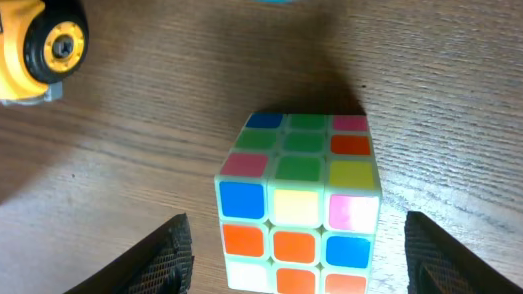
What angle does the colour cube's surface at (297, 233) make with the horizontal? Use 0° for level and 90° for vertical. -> 4°
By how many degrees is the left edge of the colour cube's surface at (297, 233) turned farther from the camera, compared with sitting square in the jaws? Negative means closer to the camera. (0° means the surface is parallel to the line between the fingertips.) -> 10
